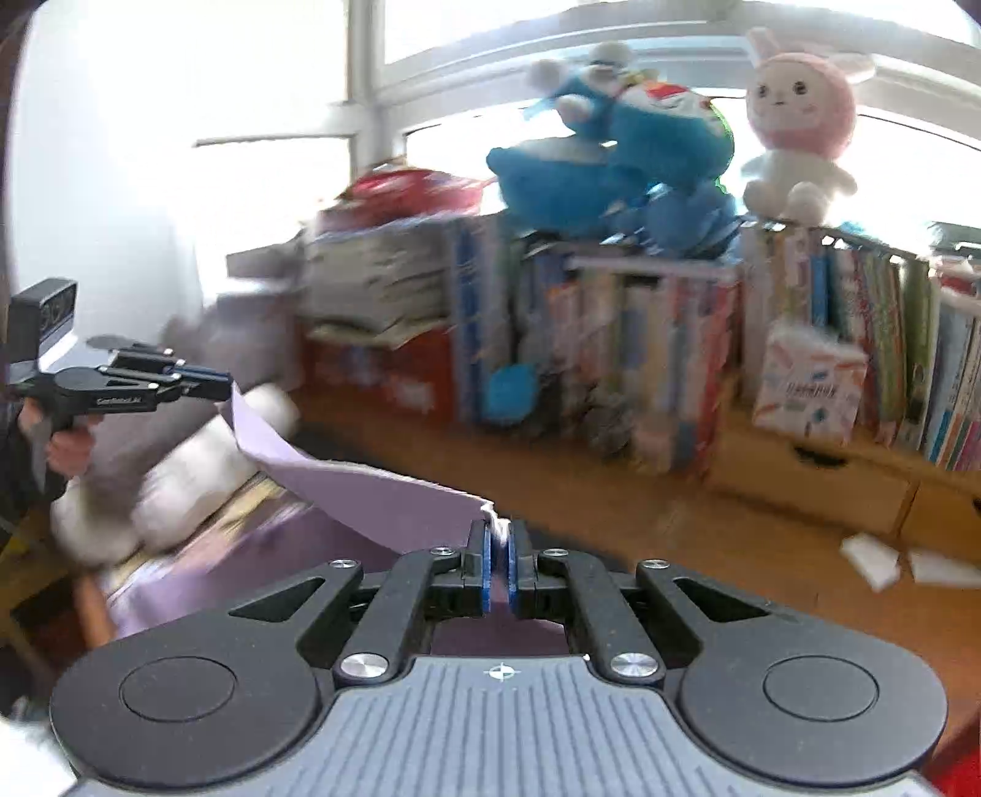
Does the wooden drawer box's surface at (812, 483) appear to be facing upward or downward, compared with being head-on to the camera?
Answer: down
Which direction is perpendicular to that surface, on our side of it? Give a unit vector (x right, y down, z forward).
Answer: x=-0.62, y=0.22, z=-0.75
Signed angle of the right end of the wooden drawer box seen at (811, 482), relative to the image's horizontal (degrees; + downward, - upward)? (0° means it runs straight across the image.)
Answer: 16
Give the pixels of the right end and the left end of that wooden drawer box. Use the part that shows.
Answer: (906, 510) and (713, 454)
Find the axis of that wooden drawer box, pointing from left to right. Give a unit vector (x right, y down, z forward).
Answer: x=0.78, y=0.20, z=-0.59
